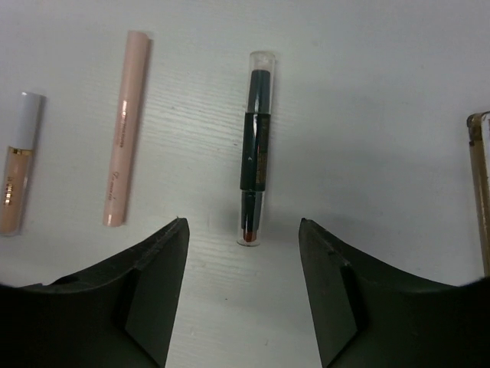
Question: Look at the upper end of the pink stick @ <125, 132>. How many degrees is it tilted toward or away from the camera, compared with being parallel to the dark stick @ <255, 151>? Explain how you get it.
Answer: Ends: upper <139, 32>; lower <112, 226>
Axis, lower to upper (right, down, forward): [0.18, -0.98, -0.11]
Other ends: upper <262, 51>; lower <248, 245>
Other axis, lower to upper: [0.07, -0.99, -0.11]
Result: Toward the camera by 2°.

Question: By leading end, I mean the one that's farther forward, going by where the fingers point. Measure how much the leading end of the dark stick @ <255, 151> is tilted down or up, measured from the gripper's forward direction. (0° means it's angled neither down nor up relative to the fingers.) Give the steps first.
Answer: Ends: upper <262, 51>; lower <248, 245>
Axis, lower to upper (right, down, forward): [0.07, -0.99, -0.11]
Fingers: [0.00, -0.76, 0.65]
Result: Up by 47°.

